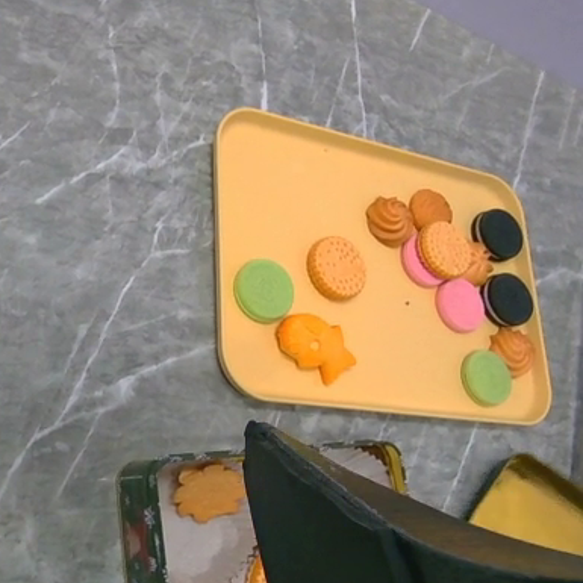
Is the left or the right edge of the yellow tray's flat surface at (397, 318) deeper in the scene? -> right
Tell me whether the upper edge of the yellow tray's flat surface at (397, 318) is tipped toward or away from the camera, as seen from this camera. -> away
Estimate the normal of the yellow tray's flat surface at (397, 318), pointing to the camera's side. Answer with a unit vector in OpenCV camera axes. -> [0.57, -0.32, -0.76]
